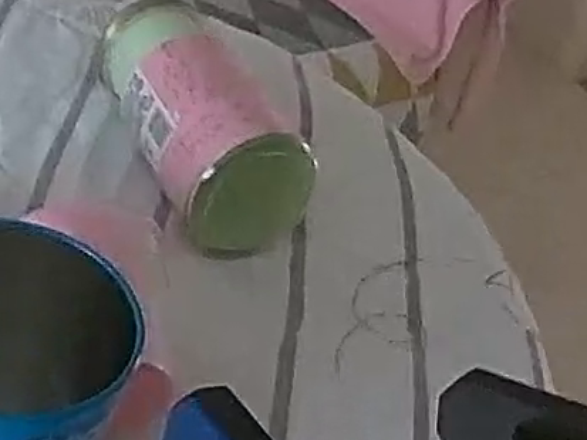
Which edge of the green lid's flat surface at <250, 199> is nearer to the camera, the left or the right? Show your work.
Normal (right, down, forward): (0.45, 0.59, -0.67)
Result: left
